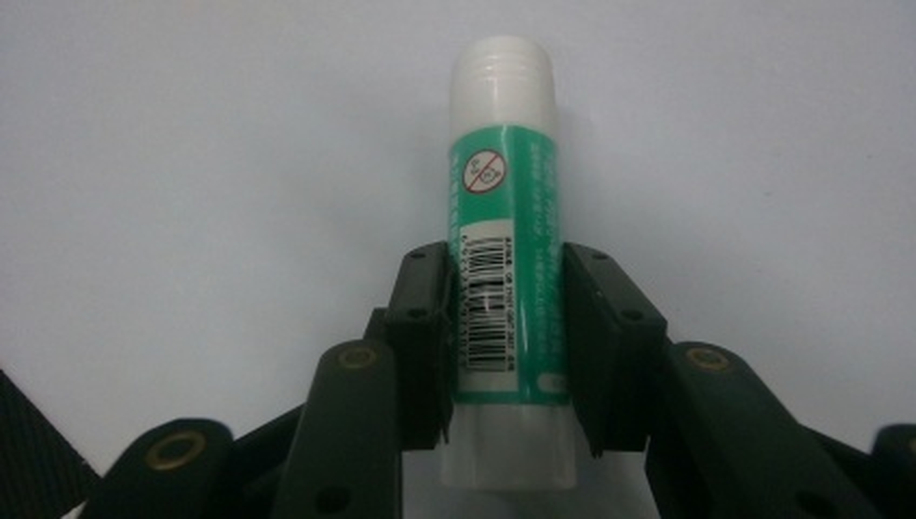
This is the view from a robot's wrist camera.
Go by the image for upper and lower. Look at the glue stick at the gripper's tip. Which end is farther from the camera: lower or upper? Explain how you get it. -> Ends: lower (515, 490); upper (501, 37)
Axis, upper to lower (right, down, forward): x=-0.01, y=0.95, z=-0.31
Result: Upper
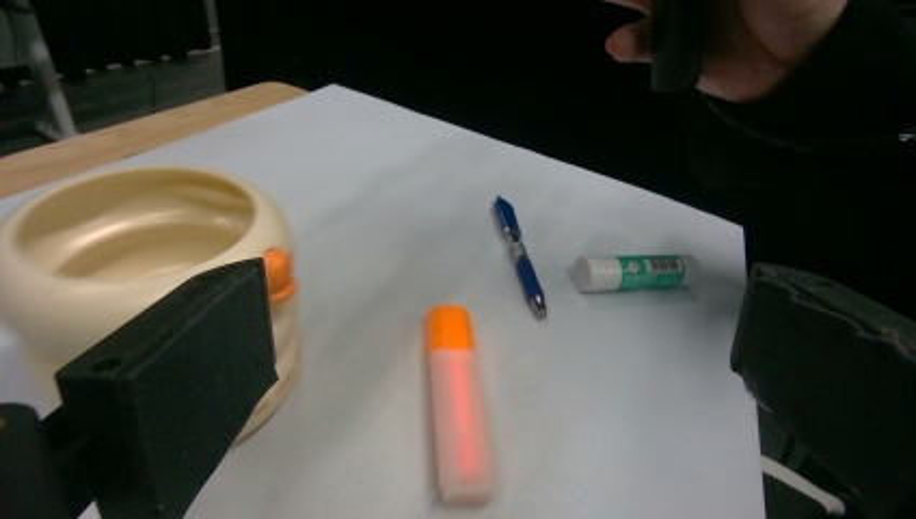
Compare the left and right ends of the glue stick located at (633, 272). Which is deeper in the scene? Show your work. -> Ends: right (698, 269); left (573, 275)
Axis, left to right (right, down, forward): x=0.97, y=-0.03, z=0.26
Result: Right
